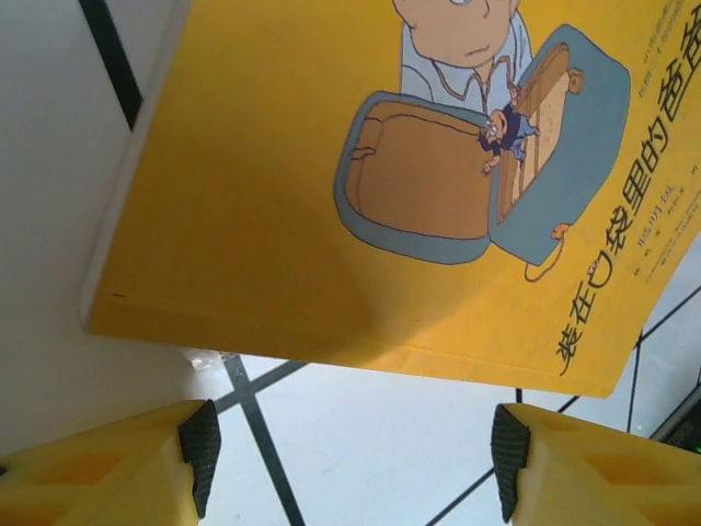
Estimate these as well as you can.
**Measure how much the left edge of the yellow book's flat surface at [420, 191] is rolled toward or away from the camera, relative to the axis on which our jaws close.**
30 deg toward

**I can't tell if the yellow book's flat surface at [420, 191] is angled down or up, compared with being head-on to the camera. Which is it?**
Down

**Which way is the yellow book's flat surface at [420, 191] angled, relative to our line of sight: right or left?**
Right

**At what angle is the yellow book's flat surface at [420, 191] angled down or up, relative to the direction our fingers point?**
5 deg up

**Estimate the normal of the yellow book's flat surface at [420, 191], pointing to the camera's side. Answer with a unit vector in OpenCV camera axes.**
(0.50, 0.31, -0.81)

